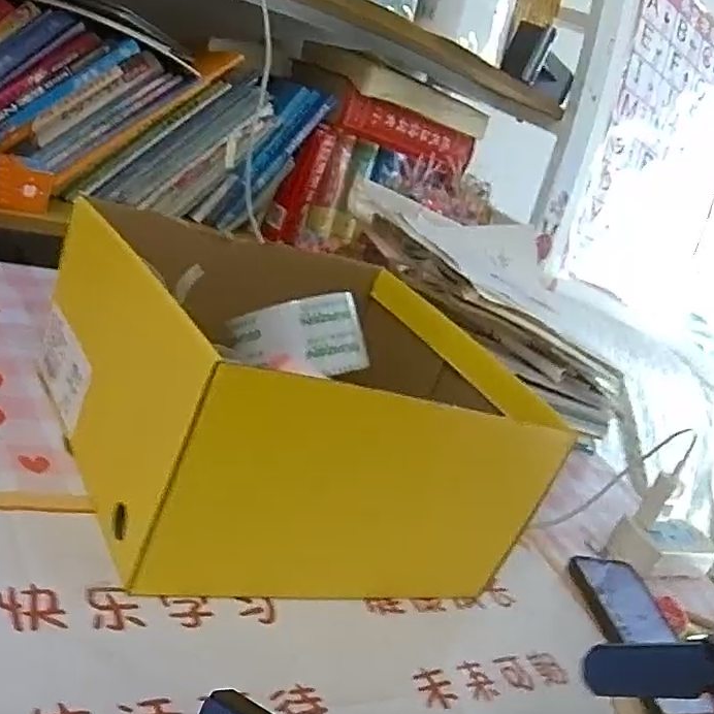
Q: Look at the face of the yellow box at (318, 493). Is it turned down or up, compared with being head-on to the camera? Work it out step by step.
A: Normal (right, down, forward): [0.49, 0.49, -0.72]
Result: down
